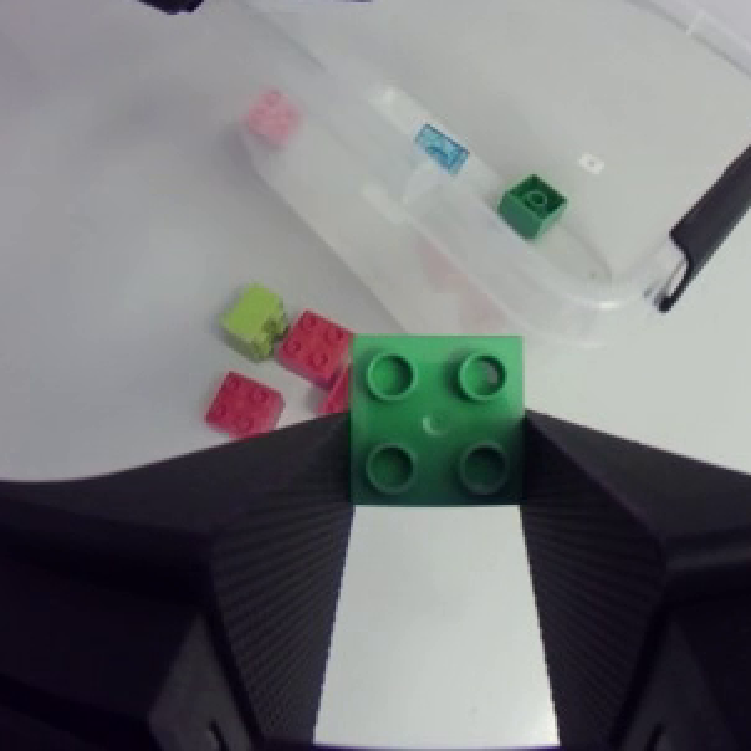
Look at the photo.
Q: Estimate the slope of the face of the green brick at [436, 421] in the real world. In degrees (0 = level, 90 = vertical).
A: 23 degrees
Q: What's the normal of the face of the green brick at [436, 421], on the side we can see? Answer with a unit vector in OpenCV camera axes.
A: [-0.12, 0.03, -0.99]
